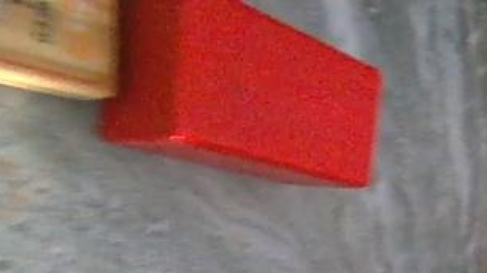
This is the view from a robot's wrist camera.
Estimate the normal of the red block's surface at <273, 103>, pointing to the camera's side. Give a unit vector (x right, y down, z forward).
[0.63, 0.01, -0.78]
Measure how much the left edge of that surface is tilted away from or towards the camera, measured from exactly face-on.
towards by 42 degrees
